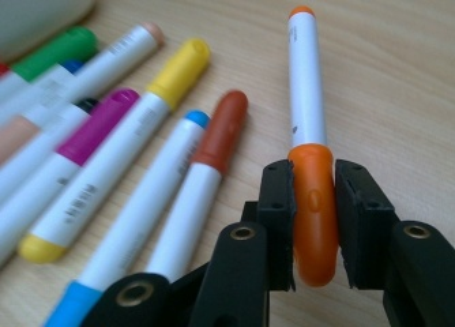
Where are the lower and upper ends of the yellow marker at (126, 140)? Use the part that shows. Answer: (31, 261) and (204, 42)
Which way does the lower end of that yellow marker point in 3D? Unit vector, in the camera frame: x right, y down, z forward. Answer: x=-0.48, y=0.82, z=-0.31
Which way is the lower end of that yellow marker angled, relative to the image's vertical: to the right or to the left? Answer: Left
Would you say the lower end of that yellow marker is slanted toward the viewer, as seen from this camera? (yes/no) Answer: Yes
